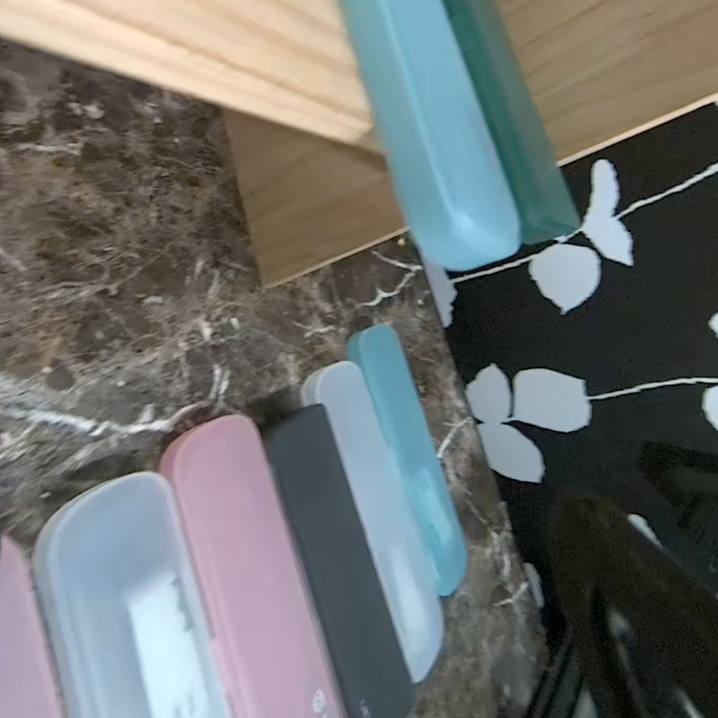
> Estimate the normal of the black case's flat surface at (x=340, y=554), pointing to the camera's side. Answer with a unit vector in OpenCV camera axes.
(0.80, -0.21, -0.57)
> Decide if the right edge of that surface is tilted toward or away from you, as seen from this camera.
away
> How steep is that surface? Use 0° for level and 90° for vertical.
2 degrees
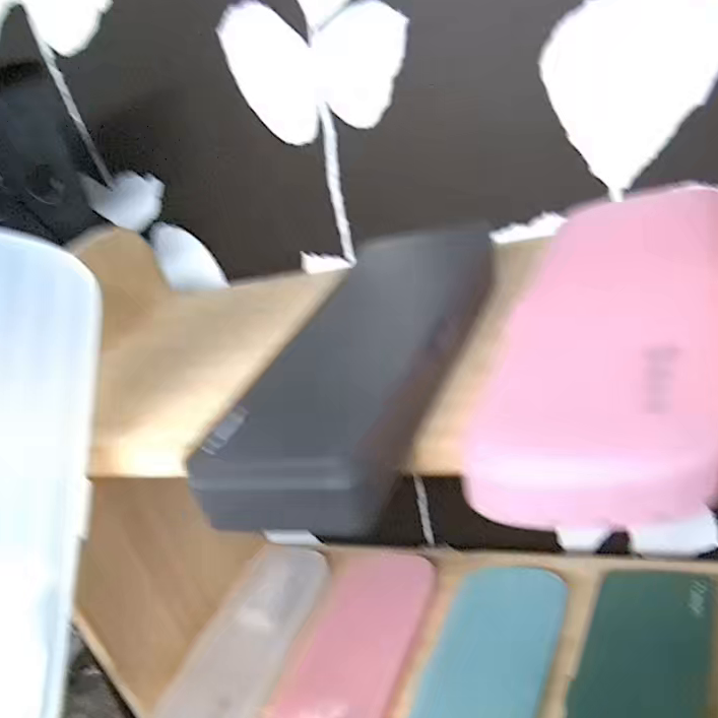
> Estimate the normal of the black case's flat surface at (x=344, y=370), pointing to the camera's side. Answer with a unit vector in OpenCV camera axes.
(-0.22, -0.90, -0.38)
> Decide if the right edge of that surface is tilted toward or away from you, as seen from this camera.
toward
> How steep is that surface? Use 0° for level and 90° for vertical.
1 degree
